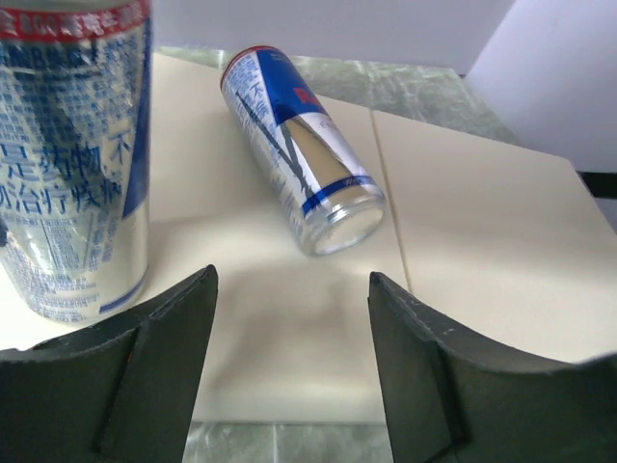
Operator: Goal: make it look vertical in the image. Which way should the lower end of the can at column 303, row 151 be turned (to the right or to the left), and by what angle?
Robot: turn it to the left by 31°
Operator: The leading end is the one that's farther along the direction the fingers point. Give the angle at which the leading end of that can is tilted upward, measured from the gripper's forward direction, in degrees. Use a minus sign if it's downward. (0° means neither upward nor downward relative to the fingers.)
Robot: 15
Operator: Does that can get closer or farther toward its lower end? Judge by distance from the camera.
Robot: closer
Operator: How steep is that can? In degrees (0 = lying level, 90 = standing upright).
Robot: 3°
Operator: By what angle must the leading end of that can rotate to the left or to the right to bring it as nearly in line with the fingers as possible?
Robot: turn it to the right by 28°
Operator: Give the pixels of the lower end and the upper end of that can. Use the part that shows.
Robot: column 358, row 242 and column 242, row 50
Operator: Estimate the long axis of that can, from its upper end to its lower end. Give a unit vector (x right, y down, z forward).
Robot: x=0.45, y=0.81, z=-0.38
